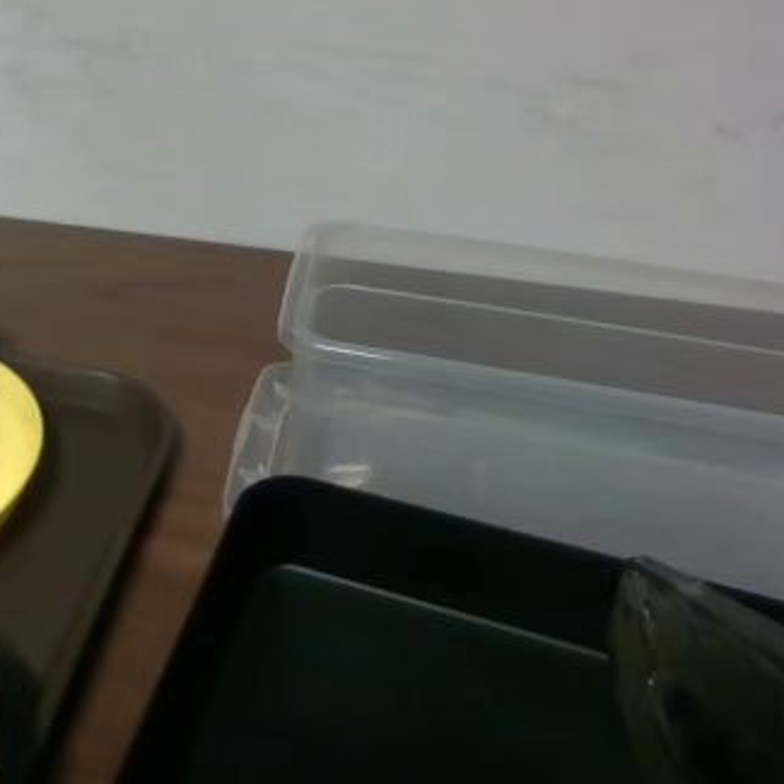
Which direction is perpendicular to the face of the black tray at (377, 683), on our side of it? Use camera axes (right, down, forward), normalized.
(0.19, -0.83, -0.52)
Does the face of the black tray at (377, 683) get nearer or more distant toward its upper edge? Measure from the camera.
More distant.
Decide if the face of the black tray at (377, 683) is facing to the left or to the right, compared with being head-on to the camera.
To the right.
